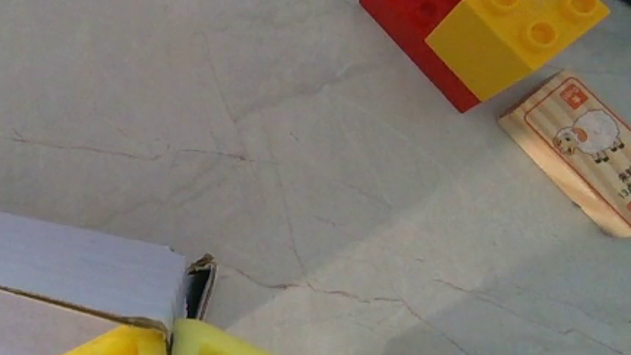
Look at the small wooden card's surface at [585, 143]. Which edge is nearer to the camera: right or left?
the left edge

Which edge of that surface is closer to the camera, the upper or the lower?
the lower edge

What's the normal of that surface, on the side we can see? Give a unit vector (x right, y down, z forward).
[0.11, -0.12, -0.99]

